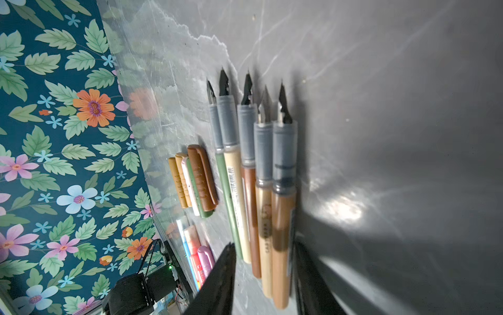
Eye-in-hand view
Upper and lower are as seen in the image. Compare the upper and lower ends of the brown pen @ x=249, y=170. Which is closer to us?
Upper.
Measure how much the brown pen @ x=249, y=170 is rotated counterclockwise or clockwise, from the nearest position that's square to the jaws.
2 deg CCW.
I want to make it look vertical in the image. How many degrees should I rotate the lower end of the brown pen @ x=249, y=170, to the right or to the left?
Turn it 3 deg left.
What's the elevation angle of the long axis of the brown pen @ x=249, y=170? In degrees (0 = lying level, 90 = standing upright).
3 deg.
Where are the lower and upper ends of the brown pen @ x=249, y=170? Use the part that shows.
x=256, y=278 and x=243, y=73
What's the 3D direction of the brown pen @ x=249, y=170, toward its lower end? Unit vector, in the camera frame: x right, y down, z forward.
x=0.06, y=0.96, z=0.29
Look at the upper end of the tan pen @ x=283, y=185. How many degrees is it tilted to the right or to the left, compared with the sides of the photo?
1 deg right.
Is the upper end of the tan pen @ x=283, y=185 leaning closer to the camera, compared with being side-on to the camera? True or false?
True.
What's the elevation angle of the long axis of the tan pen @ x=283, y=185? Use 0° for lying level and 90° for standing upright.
3 deg.
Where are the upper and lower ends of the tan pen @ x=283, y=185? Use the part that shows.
x=285, y=82 and x=280, y=309
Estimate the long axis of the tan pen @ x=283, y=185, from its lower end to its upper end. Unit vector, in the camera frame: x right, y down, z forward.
x=-0.03, y=-0.95, z=-0.31
